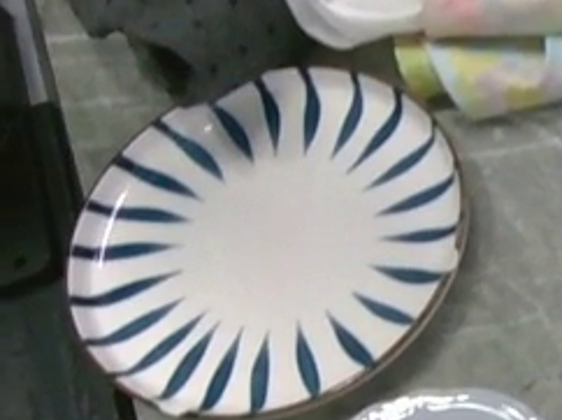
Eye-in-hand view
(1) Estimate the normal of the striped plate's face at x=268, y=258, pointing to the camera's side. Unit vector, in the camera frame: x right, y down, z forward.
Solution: [-0.44, -0.50, -0.74]
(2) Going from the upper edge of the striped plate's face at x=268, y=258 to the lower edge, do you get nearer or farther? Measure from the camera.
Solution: nearer
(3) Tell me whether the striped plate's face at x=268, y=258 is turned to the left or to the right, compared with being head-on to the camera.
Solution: left
